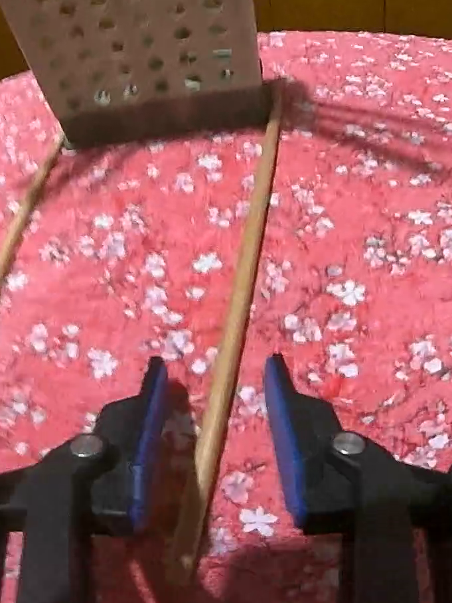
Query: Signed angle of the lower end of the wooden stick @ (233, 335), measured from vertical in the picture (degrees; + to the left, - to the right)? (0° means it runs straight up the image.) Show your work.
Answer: Ends: lower (178, 584); upper (281, 83)
Result: 12
